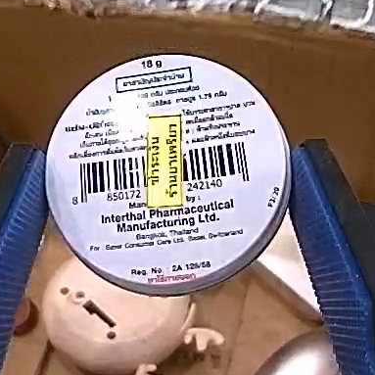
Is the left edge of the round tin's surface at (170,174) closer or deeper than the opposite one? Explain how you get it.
Normal (right, down, forward): [-0.12, -0.23, -0.96]
Result: Deeper.
